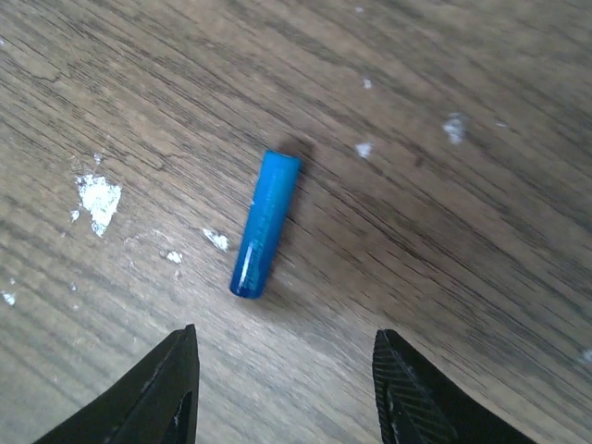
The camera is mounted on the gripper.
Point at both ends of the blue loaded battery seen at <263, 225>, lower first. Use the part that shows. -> <244, 297> and <283, 153>
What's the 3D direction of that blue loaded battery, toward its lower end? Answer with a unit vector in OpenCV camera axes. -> (-0.27, 0.93, 0.23)
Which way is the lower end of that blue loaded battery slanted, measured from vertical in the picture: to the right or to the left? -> left
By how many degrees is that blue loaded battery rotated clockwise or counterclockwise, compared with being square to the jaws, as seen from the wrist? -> 16 degrees CW
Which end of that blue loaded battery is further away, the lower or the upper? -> lower
